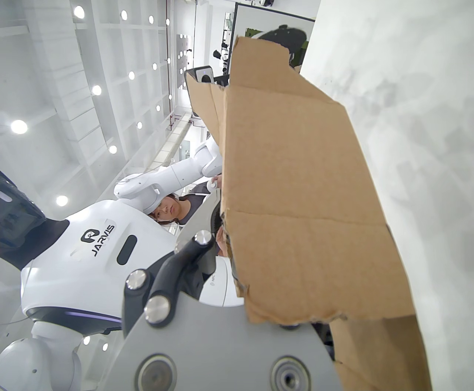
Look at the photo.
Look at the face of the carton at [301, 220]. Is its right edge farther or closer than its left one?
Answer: Farther
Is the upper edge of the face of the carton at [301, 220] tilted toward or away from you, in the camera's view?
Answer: Away
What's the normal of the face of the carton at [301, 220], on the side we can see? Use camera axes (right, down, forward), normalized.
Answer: (0.13, -0.40, -0.90)
